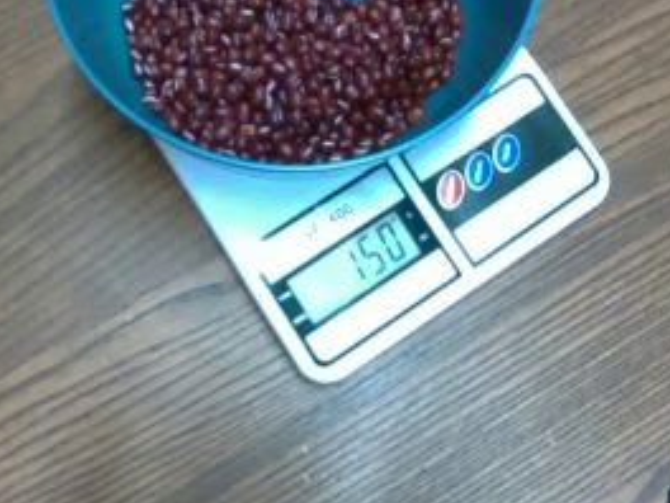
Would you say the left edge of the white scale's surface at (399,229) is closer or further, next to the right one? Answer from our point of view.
closer
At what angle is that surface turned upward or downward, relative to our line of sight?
8° up
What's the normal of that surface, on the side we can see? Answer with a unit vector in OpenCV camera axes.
[0.09, -0.11, -0.99]
